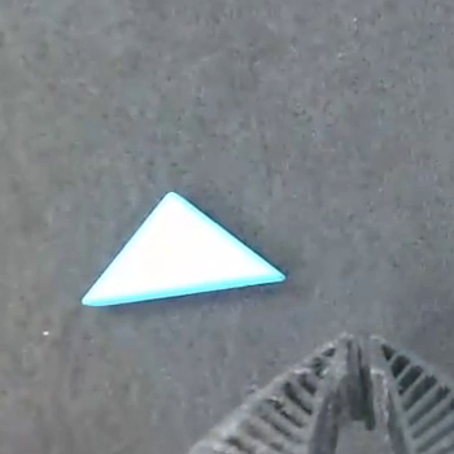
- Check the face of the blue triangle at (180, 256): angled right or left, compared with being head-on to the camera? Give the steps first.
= Normal (right, down, forward): [-0.27, -0.17, -0.95]
Result: Left
